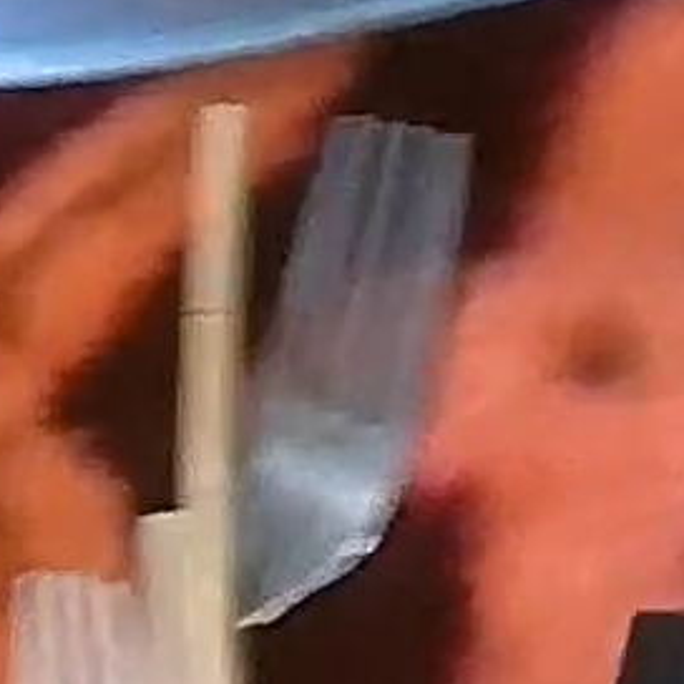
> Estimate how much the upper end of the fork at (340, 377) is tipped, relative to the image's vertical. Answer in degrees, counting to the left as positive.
-15
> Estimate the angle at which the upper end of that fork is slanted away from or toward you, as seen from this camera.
13° away
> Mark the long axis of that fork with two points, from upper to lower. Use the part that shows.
(411, 121) and (278, 634)
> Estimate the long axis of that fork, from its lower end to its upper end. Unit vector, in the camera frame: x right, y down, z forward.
(0.26, -0.94, 0.24)
